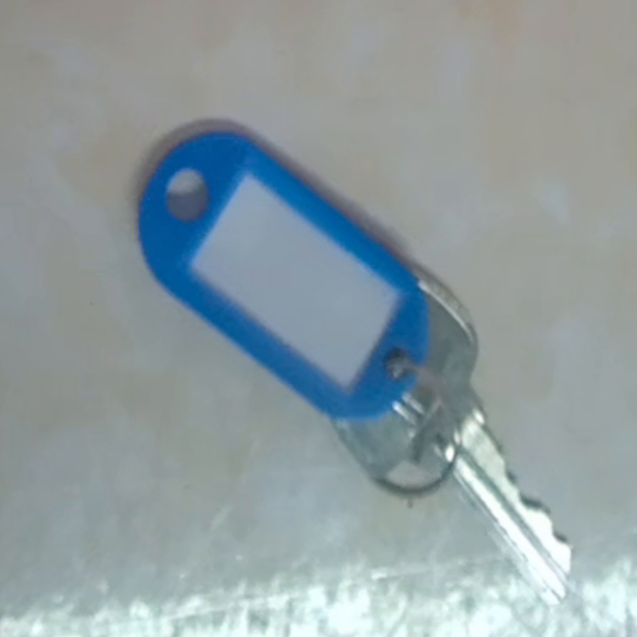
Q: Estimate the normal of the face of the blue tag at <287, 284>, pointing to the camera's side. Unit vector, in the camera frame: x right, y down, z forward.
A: [0.14, 0.25, -0.96]
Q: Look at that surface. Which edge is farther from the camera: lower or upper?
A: lower
